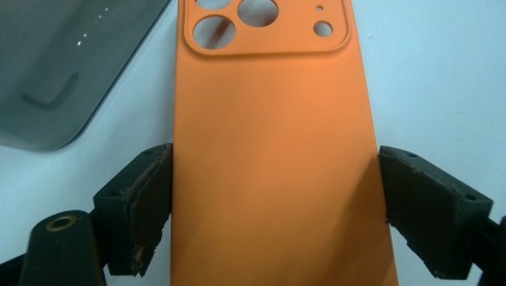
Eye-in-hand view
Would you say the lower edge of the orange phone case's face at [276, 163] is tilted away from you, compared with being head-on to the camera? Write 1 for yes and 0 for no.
0
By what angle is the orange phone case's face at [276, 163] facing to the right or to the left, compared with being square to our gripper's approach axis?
to the right by 2 degrees
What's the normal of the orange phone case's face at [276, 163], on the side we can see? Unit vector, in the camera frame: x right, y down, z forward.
[0.02, -0.22, -0.97]
